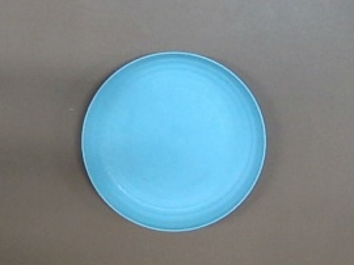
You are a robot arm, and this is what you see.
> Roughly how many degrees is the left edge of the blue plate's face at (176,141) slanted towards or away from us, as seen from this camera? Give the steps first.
Normal (right, down, forward): x=0.01, y=0.19, z=-0.98
Result: 0 degrees
